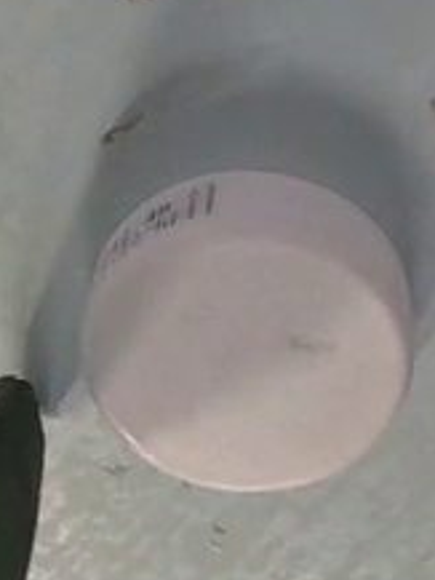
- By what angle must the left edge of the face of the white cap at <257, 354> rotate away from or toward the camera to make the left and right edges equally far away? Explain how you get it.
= Normal (right, down, forward): x=-0.04, y=0.52, z=-0.85
Result: 0°
